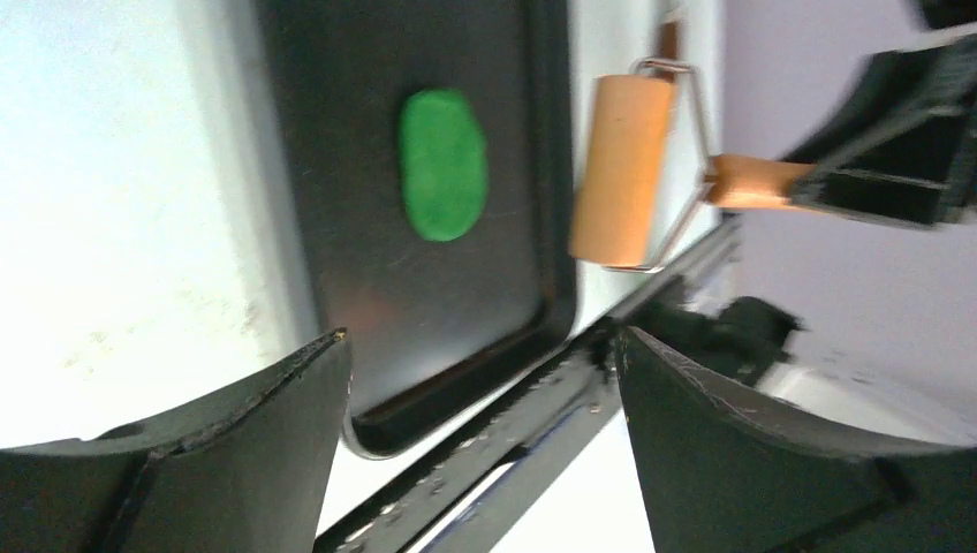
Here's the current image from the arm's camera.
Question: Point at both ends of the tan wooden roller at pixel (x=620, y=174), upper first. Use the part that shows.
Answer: (x=637, y=75) and (x=605, y=265)

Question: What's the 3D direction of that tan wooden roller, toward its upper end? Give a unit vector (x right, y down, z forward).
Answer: x=0.13, y=-0.98, z=-0.17

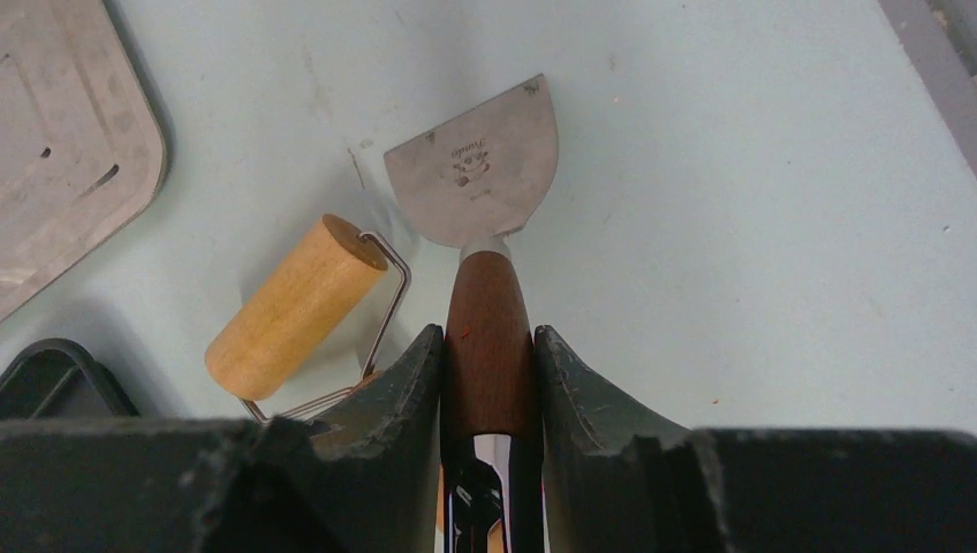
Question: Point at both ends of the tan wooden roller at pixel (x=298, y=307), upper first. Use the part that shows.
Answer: (x=364, y=234) and (x=225, y=389)

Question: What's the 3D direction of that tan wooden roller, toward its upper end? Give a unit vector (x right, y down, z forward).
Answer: x=0.69, y=-0.71, z=-0.14

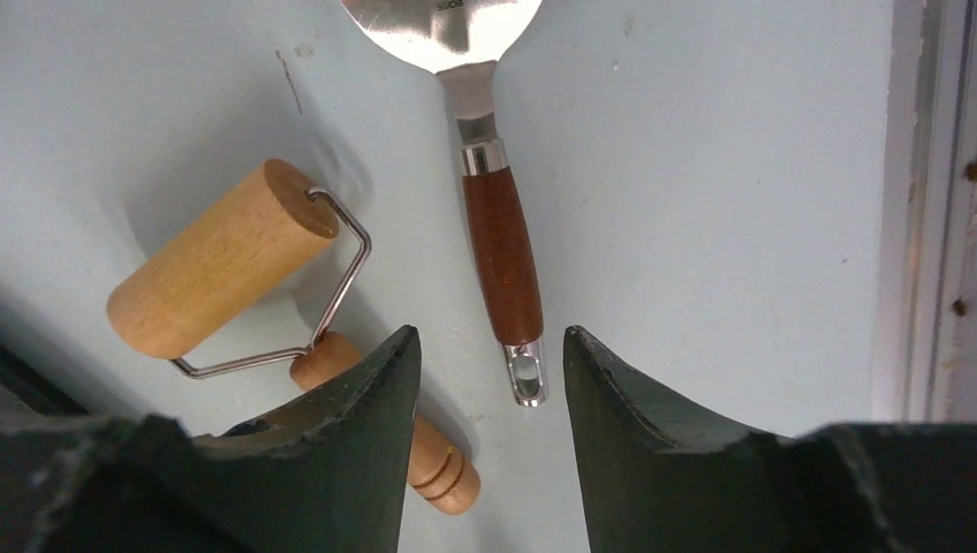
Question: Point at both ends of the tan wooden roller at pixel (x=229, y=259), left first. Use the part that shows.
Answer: (x=125, y=341) and (x=319, y=189)

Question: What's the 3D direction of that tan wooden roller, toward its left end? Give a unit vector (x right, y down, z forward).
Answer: x=-0.81, y=0.55, z=0.18

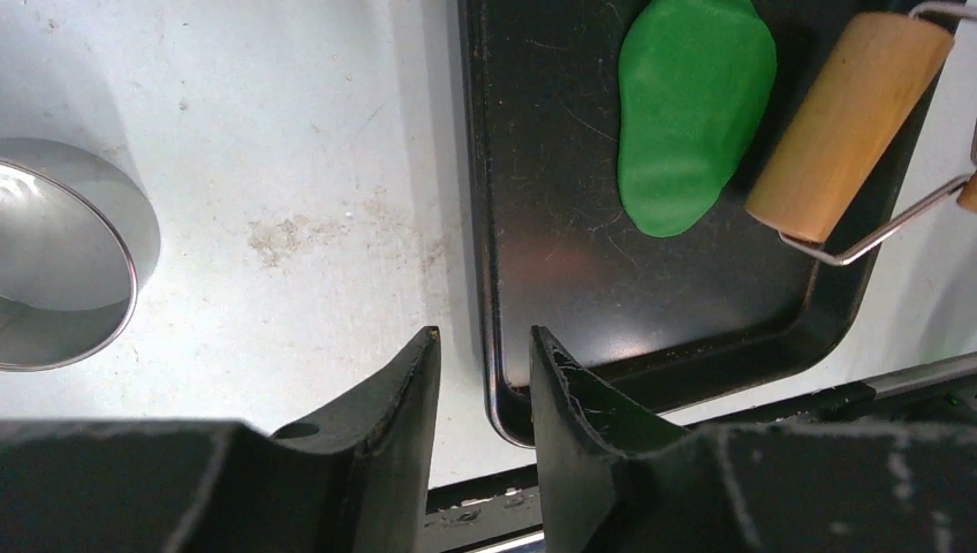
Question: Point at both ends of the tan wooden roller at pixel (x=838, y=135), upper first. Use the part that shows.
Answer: (x=909, y=17) and (x=781, y=232)

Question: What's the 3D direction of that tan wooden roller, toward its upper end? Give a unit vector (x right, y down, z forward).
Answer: x=0.26, y=-0.85, z=-0.45

